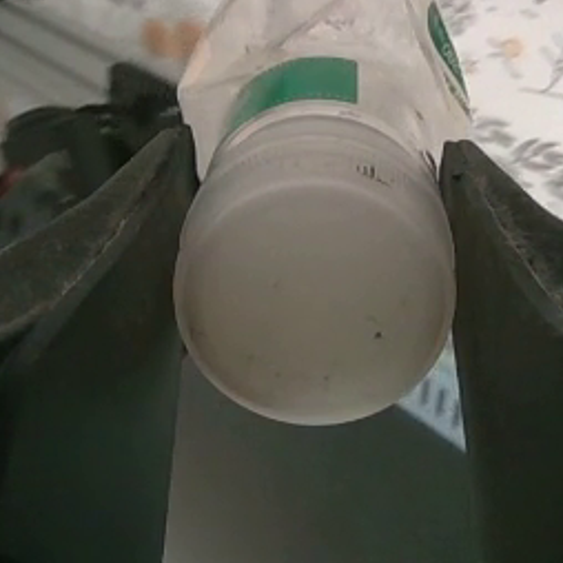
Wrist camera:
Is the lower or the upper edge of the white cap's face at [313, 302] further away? the lower edge
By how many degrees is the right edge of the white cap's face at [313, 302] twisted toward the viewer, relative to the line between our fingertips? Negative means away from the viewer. 1
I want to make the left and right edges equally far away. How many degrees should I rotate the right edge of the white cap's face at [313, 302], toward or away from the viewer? turn it 2° away from the viewer
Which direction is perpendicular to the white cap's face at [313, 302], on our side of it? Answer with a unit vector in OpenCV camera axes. [-0.07, 0.45, -0.89]
